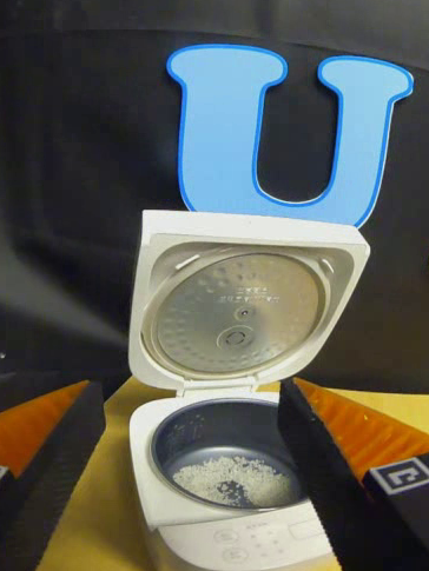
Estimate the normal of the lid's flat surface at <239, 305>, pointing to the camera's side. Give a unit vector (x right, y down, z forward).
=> (0.23, 0.62, -0.75)
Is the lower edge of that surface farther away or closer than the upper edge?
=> Farther away.
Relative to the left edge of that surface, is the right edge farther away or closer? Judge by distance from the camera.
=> Farther away.
